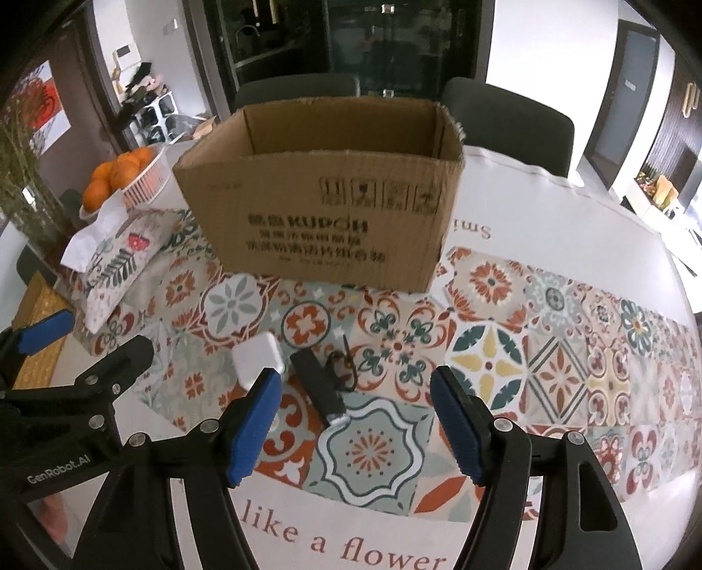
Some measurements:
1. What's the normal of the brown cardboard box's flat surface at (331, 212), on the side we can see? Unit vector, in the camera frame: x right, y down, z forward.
x=-0.18, y=0.82, z=-0.54
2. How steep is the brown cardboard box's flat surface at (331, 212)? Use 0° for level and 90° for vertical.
90 degrees.
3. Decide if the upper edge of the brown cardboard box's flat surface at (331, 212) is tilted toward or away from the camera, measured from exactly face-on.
Toward.
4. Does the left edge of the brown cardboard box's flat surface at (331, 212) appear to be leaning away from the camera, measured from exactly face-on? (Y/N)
Y
